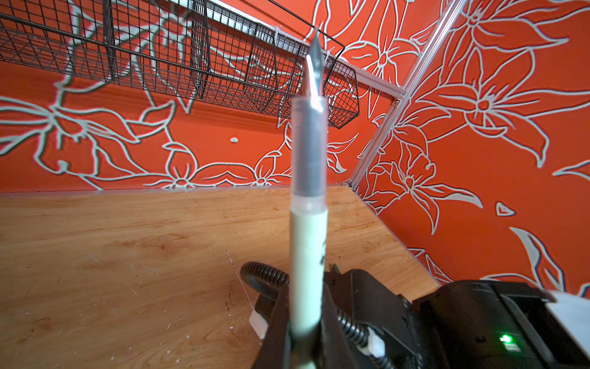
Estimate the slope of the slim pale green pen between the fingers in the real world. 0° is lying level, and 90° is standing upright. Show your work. Ends: upper (311,30); lower (304,368)
Axis, lower to upper (right, down, forward): x=0.01, y=-0.97, z=-0.24
Up: x=0.34, y=-0.78, z=-0.52
Result: 62°
